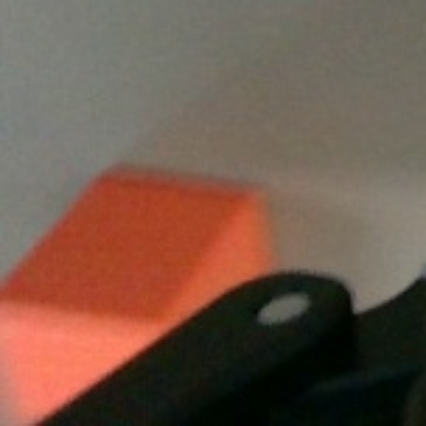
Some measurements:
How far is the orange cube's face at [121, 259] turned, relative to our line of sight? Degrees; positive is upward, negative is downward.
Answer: 40
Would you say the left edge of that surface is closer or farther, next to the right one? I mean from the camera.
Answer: Farther
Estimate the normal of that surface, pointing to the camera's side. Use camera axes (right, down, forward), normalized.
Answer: x=-0.18, y=-0.65, z=-0.74
